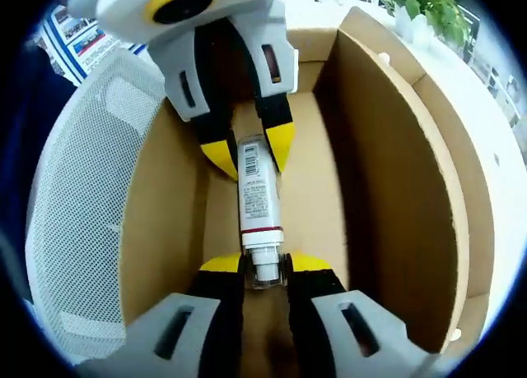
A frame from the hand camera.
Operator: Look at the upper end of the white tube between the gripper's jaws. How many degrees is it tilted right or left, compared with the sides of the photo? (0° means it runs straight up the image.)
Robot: left by 6 degrees
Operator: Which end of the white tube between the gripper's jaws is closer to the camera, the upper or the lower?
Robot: the lower end
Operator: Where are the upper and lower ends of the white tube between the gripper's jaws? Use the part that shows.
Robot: (252,135) and (268,286)
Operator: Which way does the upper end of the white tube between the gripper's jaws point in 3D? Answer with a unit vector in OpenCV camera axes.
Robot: [-0.11, -0.92, 0.38]
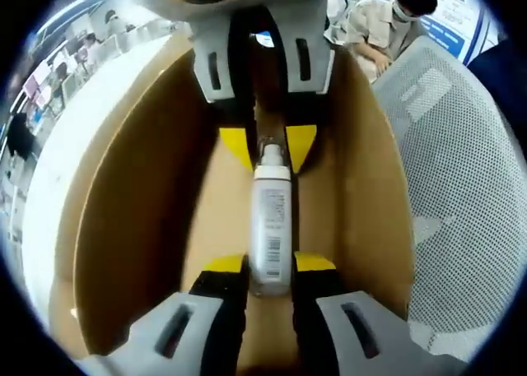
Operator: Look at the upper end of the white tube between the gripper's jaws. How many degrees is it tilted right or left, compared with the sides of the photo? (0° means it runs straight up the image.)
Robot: 0 degrees
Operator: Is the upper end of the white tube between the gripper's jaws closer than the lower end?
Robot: nope
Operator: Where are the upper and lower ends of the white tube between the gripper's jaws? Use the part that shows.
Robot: (271,144) and (271,295)
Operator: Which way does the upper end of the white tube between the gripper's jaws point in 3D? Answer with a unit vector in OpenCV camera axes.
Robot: [0.02, -0.92, 0.40]
